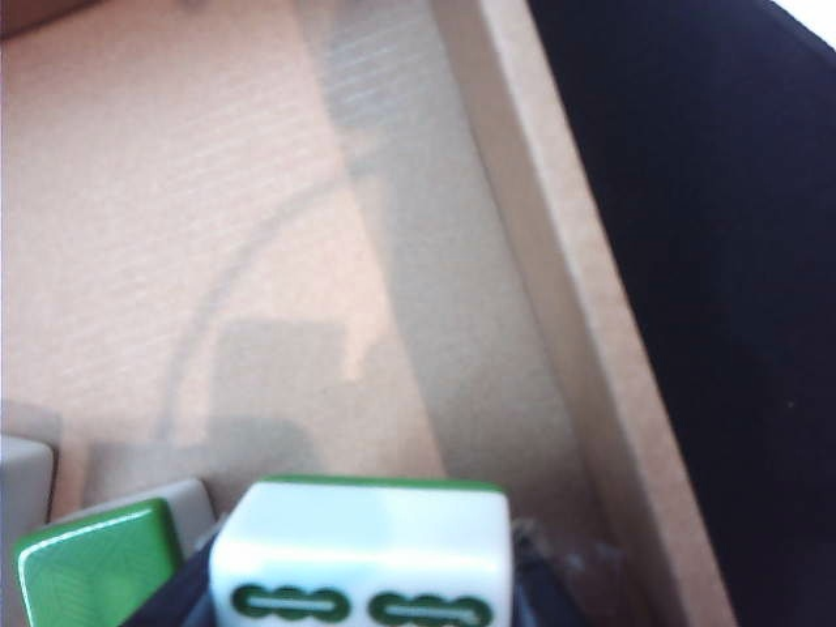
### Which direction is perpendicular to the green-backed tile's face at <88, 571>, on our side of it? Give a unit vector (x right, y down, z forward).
[-0.11, -0.10, -0.99]

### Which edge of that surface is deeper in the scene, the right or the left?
left

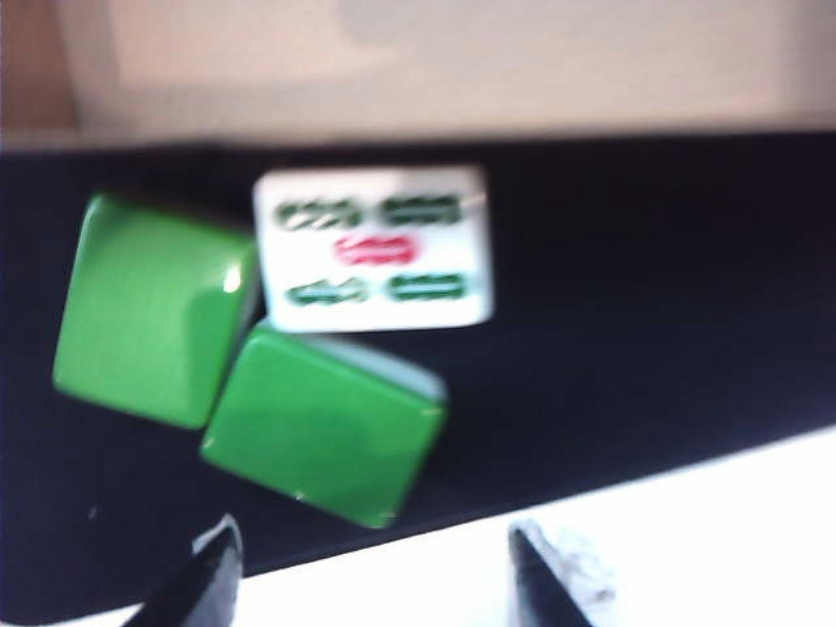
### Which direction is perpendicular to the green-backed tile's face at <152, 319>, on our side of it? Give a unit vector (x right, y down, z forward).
[-0.01, 0.21, -0.98]

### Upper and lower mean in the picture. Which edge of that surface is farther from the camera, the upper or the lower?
lower

